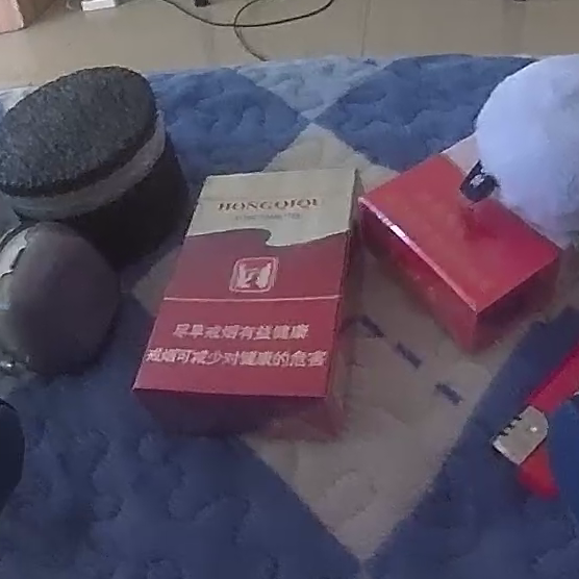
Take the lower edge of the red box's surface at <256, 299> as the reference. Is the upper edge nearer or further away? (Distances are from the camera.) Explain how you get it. Normal (right, down, forward): [-0.27, -0.60, -0.76]
Result: further away
